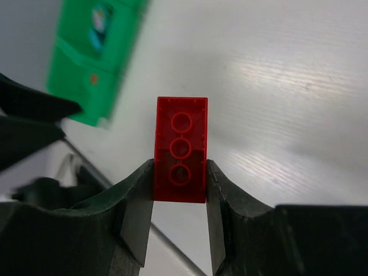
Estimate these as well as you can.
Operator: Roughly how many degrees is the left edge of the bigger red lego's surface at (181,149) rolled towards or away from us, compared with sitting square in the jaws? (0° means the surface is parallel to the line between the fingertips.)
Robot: Away from us by 3 degrees
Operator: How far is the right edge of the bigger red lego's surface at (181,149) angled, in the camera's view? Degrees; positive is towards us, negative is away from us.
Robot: 6
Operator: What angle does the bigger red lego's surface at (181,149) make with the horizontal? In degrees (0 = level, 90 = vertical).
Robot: 36 degrees
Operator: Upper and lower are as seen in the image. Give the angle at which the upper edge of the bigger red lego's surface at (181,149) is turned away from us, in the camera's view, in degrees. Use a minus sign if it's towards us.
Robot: 6
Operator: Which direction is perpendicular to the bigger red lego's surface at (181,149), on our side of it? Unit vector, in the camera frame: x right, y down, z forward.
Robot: (-0.09, -0.15, -0.98)
